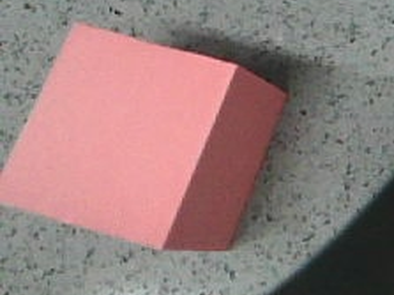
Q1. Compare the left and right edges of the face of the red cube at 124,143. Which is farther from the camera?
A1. Left.

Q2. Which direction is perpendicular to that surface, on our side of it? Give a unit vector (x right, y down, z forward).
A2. [-0.37, -0.13, -0.92]

